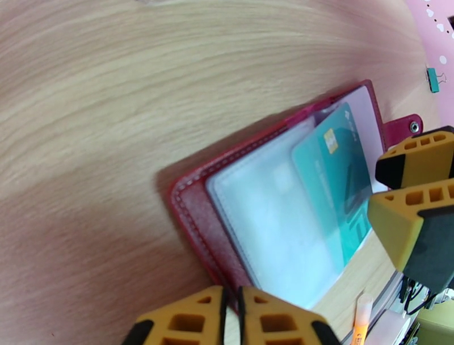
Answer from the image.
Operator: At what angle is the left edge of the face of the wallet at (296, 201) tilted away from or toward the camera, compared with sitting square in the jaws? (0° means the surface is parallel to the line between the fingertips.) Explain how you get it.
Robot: Normal (right, down, forward): (0.47, 0.01, -0.88)
Line between the fingertips: (1.00, 0.00, 0.00)
Result: 28° toward
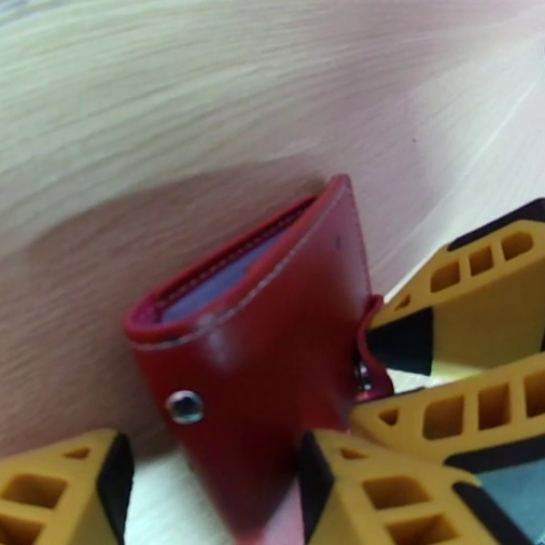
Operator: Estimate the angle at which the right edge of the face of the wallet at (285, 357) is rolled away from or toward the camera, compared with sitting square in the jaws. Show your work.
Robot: Normal (right, down, forward): (0.81, 0.07, -0.59)
Line between the fingertips: (0.99, 0.00, 0.15)
Result: 45° away
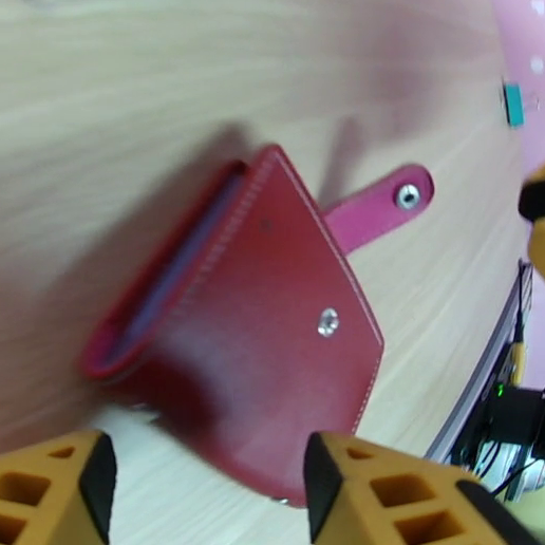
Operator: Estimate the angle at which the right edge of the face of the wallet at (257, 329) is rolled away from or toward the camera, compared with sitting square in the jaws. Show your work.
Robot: Normal (right, down, forward): (0.73, 0.11, -0.68)
Line between the fingertips: (0.99, 0.00, 0.16)
Result: 37° away
